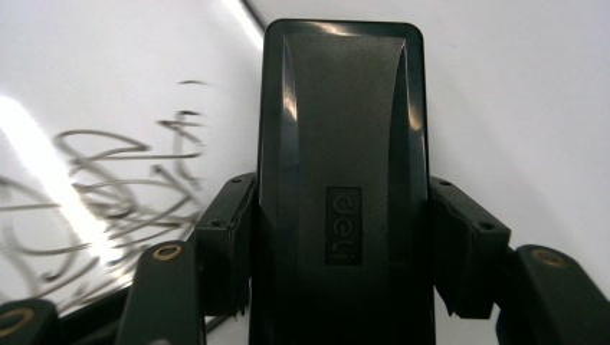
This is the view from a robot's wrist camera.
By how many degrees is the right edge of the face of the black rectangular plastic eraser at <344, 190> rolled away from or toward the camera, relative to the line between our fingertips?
0°
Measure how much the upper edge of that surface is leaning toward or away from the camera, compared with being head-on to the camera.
away from the camera by 5°
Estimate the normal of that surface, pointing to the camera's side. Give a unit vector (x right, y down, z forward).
[0.01, -0.15, -0.99]
